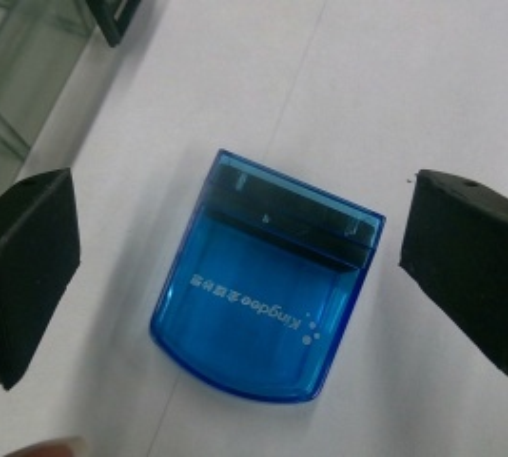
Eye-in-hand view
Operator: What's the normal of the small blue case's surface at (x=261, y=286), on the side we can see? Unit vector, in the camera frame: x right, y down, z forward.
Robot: (0.13, -0.18, -0.98)
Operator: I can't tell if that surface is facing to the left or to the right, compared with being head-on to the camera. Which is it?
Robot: Right.
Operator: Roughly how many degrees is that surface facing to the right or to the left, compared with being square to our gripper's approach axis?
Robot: 2 degrees right.
